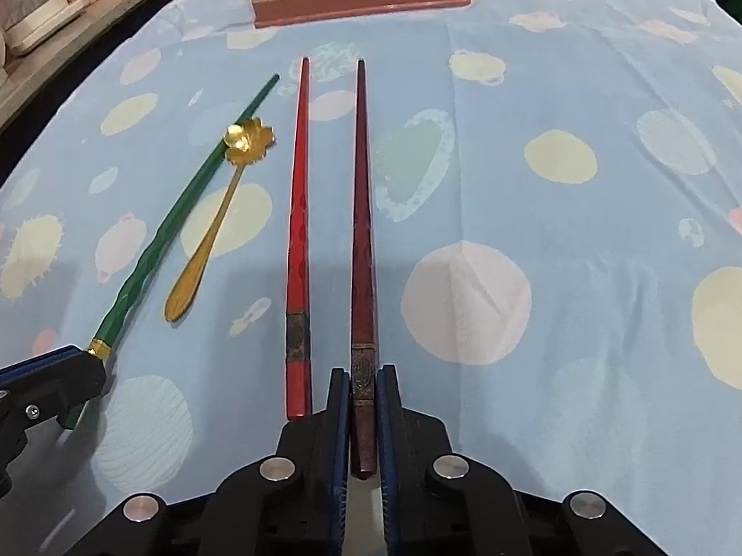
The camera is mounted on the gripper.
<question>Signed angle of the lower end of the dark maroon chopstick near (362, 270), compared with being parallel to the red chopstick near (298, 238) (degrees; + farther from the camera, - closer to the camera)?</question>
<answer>-3</answer>
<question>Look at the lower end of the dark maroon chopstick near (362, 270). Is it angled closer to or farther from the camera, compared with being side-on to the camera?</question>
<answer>closer</answer>
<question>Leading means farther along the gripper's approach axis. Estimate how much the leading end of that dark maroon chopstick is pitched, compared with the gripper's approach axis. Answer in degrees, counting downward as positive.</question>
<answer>-36</answer>
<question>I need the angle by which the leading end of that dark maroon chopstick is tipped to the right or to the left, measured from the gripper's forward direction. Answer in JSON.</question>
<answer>{"direction": "left", "degrees": 1}</answer>
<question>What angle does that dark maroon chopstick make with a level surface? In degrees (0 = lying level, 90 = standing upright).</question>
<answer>4 degrees</answer>
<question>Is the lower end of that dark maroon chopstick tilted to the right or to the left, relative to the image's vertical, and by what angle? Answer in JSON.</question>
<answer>{"direction": "none", "degrees": 0}</answer>
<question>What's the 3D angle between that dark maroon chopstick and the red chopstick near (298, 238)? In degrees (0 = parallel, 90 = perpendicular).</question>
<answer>5 degrees</answer>
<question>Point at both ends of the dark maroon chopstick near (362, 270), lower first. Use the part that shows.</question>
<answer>(364, 480) and (361, 60)</answer>
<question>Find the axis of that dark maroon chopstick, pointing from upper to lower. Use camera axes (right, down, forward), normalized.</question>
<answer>[0.02, 0.78, -0.62]</answer>
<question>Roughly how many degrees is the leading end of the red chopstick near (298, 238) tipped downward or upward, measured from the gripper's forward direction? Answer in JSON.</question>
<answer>{"direction": "up", "degrees": 38}</answer>
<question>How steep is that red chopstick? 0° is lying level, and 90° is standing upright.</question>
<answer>1 degree</answer>
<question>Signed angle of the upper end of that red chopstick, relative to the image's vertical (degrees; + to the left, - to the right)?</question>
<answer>-1</answer>
